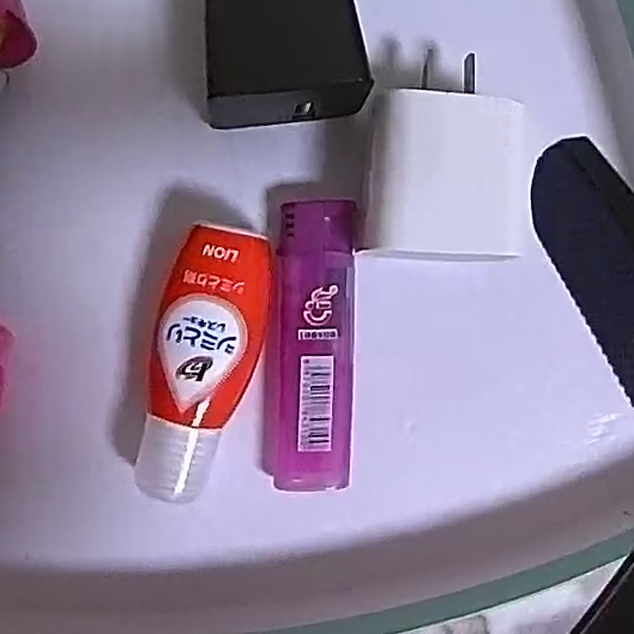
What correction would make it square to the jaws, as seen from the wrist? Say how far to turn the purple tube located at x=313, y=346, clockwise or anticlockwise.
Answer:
turn it anticlockwise by 4 deg
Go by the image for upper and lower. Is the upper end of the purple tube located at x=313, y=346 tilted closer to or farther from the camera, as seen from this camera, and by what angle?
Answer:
closer to the camera by 6 deg
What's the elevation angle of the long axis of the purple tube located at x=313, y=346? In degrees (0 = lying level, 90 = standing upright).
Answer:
1 deg
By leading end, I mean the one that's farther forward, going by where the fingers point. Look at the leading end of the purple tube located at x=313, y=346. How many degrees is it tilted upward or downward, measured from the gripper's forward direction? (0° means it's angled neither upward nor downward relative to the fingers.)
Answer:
upward by 48 deg
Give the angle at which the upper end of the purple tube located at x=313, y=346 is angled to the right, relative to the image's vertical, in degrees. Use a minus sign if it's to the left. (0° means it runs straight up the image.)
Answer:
3
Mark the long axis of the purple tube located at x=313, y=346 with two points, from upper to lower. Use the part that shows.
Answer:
x=318, y=200 and x=305, y=490
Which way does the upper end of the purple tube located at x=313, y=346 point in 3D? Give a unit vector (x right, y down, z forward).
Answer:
[0.03, -1.00, -0.06]
